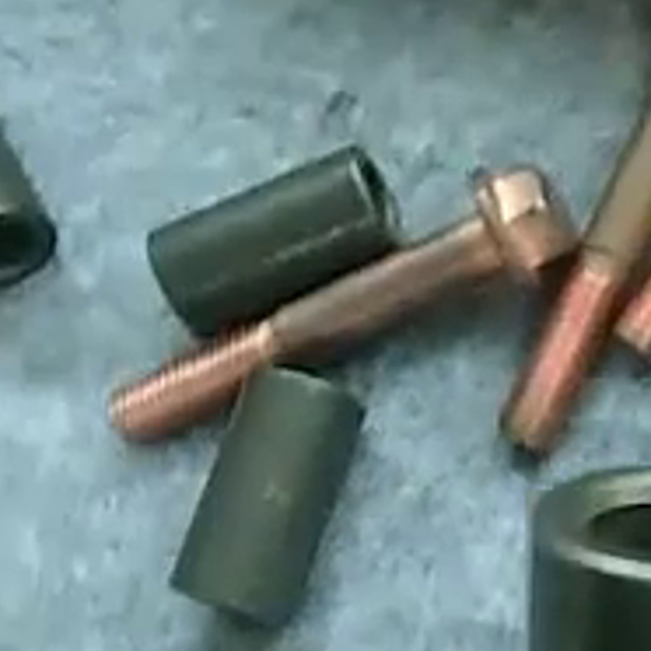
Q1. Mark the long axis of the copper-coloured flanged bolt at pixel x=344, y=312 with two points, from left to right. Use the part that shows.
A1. x=113, y=423 and x=563, y=207

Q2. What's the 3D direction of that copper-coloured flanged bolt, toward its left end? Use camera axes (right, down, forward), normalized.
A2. [-0.85, 0.43, 0.32]

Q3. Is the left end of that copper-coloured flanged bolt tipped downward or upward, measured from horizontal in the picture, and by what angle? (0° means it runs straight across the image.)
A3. downward by 26 degrees

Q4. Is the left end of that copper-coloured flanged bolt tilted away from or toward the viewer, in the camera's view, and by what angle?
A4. away from the viewer by 18 degrees

